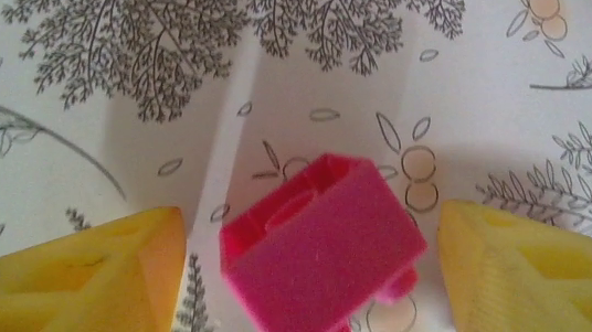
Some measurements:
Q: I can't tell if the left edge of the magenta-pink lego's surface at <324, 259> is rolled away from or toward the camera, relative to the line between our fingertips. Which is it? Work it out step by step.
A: Normal (right, down, forward): (0.11, 0.01, -0.99)
Line between the fingertips: (1.00, -0.01, -0.03)
Result: toward
